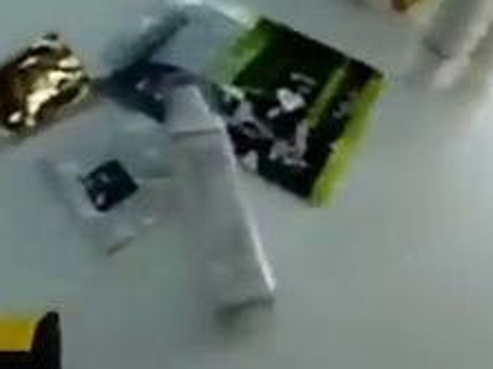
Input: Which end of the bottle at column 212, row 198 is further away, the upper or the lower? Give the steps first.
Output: Ends: upper column 183, row 86; lower column 246, row 308
Axis, lower to upper (right, down, forward): x=-0.27, y=-0.85, z=0.45
Result: Upper
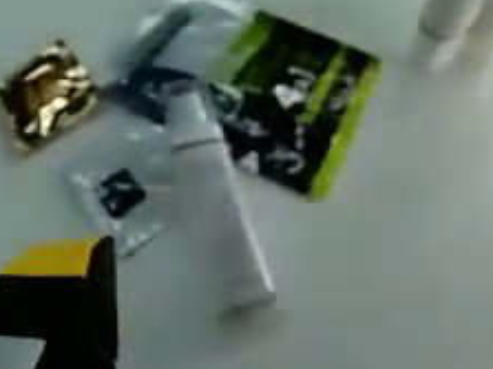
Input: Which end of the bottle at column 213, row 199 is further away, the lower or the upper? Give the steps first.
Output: Ends: upper column 181, row 87; lower column 253, row 307
Axis, lower to upper (right, down, forward): x=-0.30, y=-0.86, z=0.42
Result: Upper
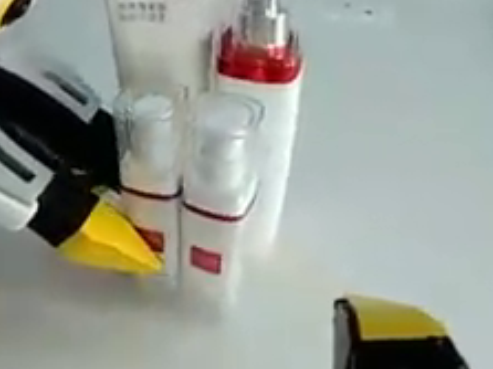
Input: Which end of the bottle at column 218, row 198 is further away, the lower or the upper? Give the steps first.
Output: Ends: upper column 224, row 94; lower column 208, row 300
Axis, lower to upper (right, down, forward): x=0.08, y=-0.83, z=-0.56
Result: Lower
